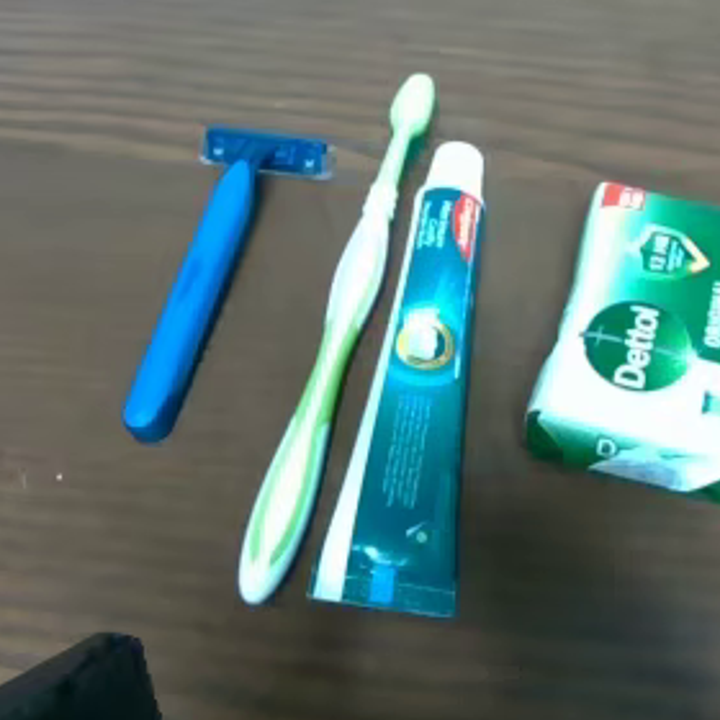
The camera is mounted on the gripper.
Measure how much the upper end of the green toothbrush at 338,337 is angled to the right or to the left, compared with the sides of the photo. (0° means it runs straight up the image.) right by 18°
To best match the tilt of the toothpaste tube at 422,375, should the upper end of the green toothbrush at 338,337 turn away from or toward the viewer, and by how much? turn it toward the viewer by 3°
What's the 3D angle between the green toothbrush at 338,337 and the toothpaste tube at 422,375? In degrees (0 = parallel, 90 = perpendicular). 5°
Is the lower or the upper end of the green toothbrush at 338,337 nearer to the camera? lower
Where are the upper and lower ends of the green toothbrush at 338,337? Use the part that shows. 422,73 and 253,604
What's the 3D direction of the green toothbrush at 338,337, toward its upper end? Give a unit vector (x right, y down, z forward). x=0.24, y=-0.83, z=0.51
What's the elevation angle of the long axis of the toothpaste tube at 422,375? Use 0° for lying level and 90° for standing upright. 6°
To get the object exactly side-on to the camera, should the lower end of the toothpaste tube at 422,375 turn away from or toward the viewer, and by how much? turn it away from the viewer by 30°
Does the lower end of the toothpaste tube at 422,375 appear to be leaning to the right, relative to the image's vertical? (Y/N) N
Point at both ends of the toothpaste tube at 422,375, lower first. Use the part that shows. 381,608 and 464,143
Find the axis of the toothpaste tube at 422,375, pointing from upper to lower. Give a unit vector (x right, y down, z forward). x=-0.19, y=0.86, z=-0.46
